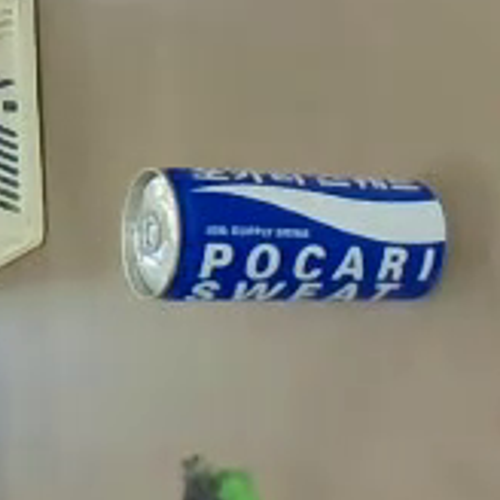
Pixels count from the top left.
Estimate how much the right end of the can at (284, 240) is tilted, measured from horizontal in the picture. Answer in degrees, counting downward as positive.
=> 2
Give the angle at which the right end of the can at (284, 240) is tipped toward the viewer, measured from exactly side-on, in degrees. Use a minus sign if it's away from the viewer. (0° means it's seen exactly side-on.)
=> -30
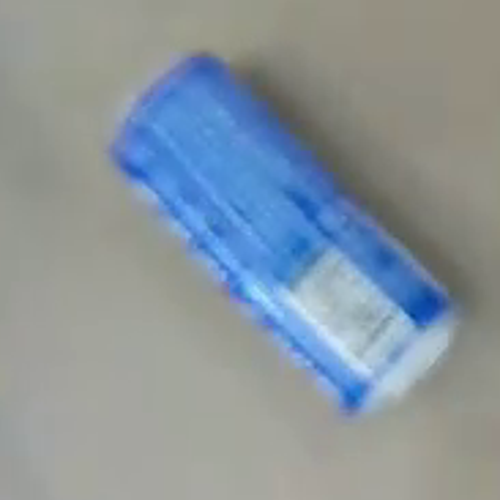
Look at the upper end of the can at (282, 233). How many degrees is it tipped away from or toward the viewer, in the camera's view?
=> away by 17°
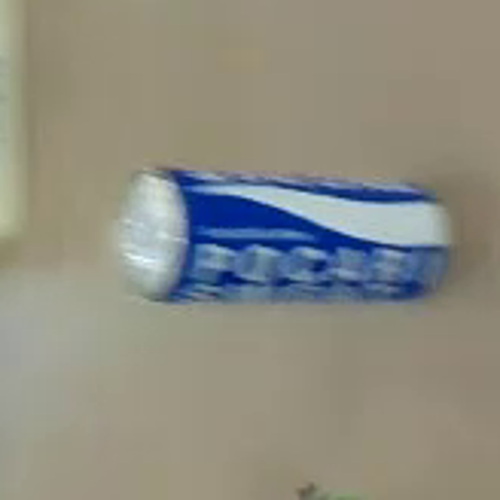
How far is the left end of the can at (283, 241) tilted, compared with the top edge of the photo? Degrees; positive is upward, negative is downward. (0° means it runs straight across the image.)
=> 2
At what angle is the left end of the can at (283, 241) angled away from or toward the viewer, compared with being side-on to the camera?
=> toward by 32°
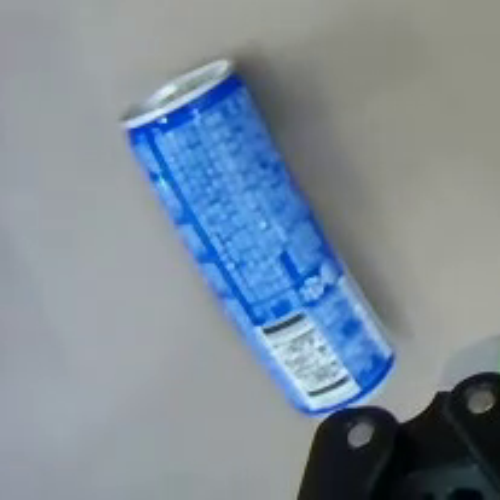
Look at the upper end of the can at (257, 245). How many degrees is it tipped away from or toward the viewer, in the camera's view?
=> toward by 19°
